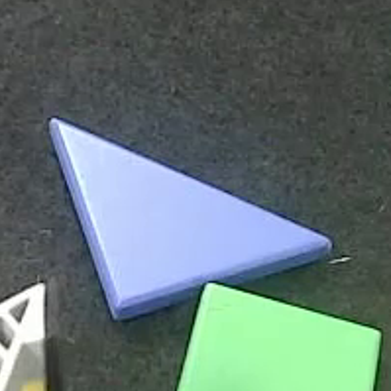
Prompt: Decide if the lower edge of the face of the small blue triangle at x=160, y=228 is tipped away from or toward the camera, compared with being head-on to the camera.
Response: Toward the camera

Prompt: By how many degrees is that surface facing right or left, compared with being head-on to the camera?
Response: Right by 4 degrees

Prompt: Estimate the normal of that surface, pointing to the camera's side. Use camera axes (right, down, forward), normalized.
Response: (0.10, -0.44, -0.89)

